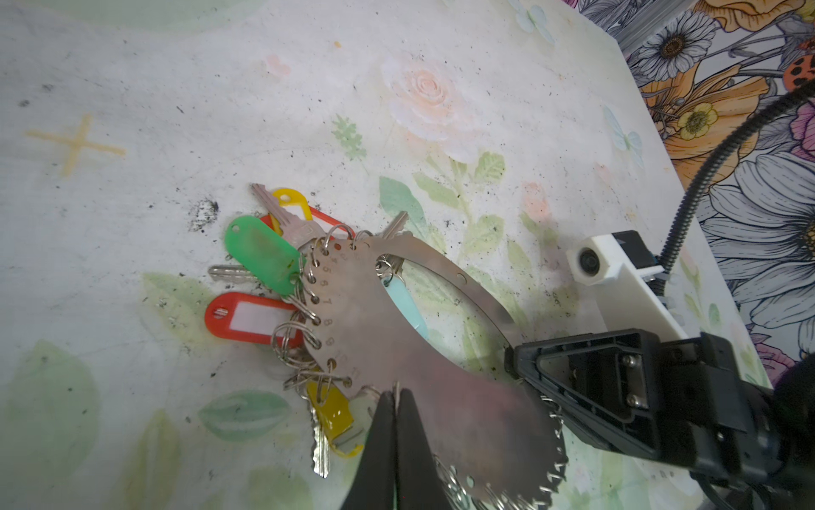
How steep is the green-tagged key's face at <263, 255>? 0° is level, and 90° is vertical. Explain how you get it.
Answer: Normal (right, down, forward): x=0.30, y=-0.26, z=-0.92
Up: x=0.48, y=-0.30, z=-0.82
Result: 12°.
